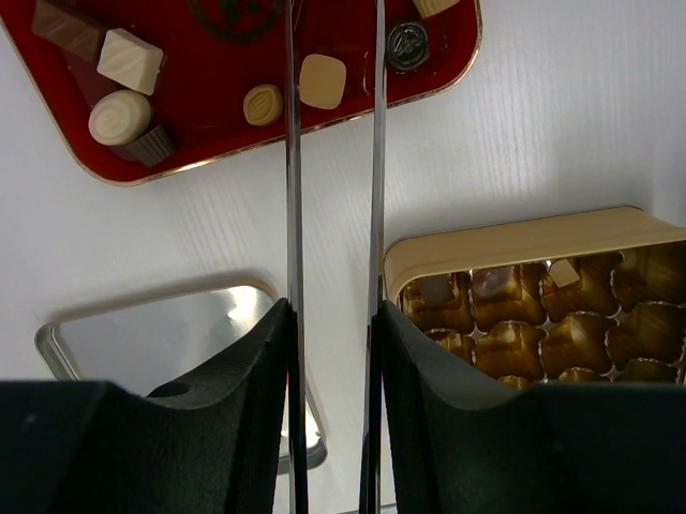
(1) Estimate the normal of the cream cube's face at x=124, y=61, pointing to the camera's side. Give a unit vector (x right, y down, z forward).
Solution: (0.04, 0.42, -0.91)
